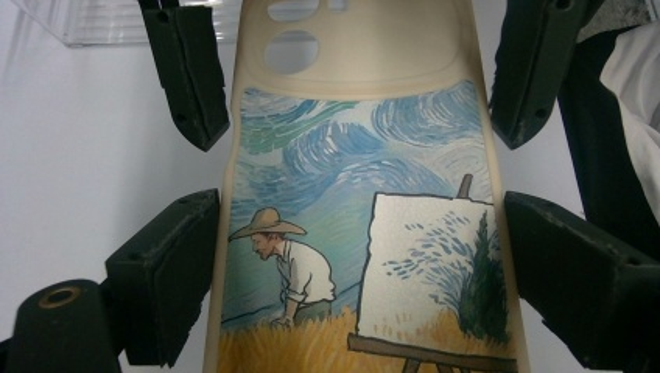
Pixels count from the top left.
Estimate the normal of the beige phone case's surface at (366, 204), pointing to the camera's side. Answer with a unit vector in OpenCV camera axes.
[0.02, -0.32, -0.95]

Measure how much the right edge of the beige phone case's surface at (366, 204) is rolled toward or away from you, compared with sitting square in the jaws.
1° away

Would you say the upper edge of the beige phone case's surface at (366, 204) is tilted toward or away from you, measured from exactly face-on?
away

